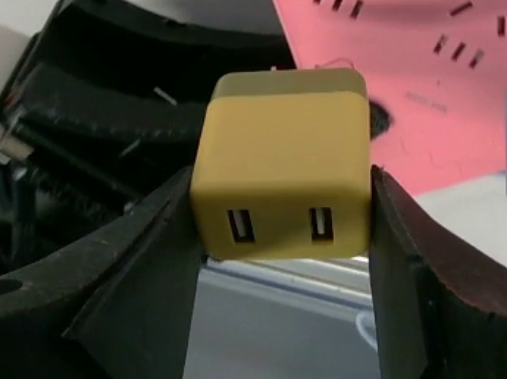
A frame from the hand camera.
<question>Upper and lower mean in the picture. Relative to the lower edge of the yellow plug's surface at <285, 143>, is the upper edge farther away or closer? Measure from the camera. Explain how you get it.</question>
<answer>Normal (right, down, forward): x=-0.15, y=-0.59, z=-0.80
Result: Farther away.</answer>
